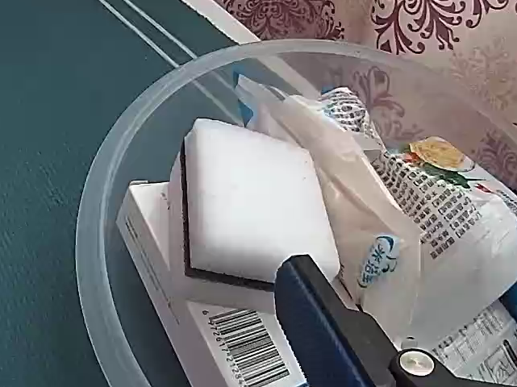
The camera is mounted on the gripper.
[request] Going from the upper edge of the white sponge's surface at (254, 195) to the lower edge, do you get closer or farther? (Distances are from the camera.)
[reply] Closer.
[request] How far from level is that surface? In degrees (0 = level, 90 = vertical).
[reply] 13 degrees.
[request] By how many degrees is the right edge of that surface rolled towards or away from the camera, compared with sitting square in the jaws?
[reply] 13 degrees away.
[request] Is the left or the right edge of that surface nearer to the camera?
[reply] Left.
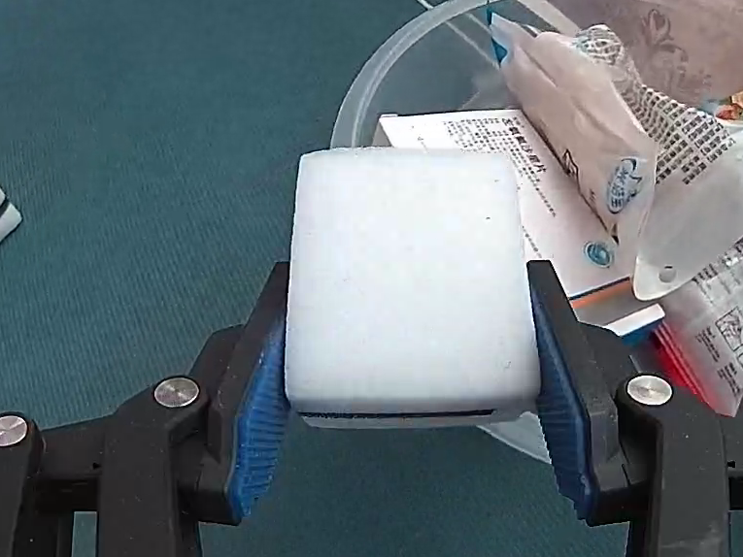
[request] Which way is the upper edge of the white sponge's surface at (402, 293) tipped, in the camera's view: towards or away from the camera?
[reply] Away.
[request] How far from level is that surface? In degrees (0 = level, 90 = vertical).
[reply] 7 degrees.
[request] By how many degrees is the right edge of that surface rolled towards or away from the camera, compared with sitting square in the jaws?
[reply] 4 degrees away.
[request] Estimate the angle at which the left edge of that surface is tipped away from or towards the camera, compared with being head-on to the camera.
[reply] 3 degrees towards.
